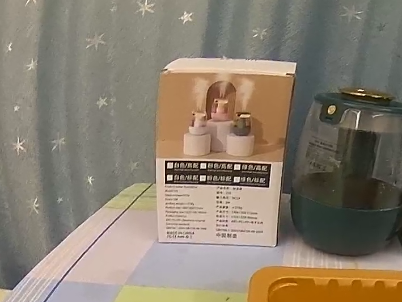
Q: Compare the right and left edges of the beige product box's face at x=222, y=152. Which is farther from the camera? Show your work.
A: Normal (right, down, forward): x=-0.21, y=0.23, z=-0.95
Result: left
